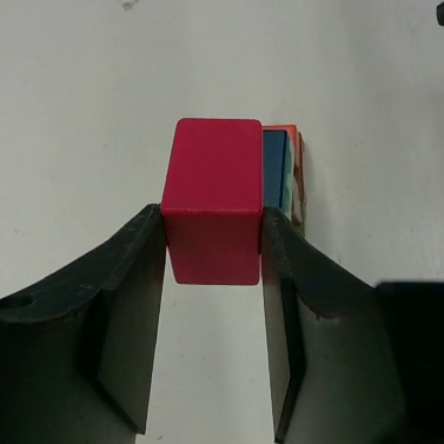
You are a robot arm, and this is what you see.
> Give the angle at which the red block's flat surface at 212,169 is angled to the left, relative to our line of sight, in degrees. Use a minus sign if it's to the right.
4
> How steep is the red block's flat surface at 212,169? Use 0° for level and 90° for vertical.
18°
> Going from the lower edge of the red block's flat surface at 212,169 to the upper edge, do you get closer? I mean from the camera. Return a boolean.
false
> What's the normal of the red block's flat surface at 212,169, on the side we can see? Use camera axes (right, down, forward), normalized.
[-0.05, -0.37, -0.93]
